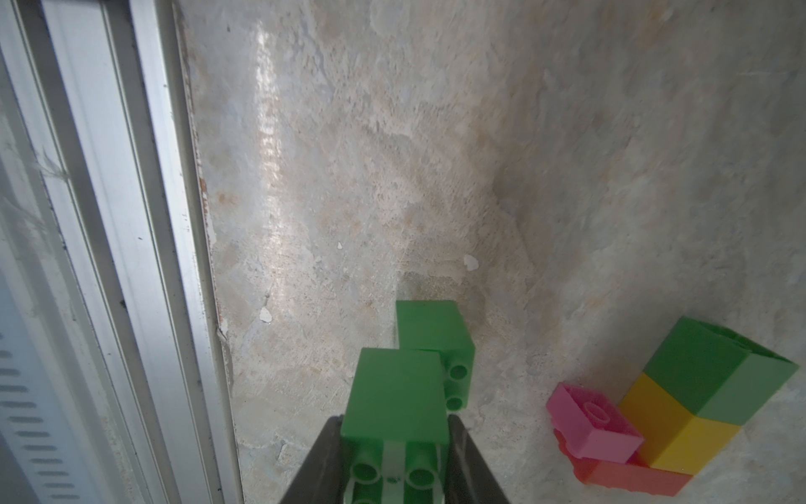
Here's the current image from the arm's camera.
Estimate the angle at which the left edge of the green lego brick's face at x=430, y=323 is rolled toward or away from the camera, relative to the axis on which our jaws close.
Away by 2 deg
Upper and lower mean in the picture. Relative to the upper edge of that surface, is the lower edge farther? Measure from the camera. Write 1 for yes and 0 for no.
0
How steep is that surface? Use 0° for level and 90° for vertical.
88 deg
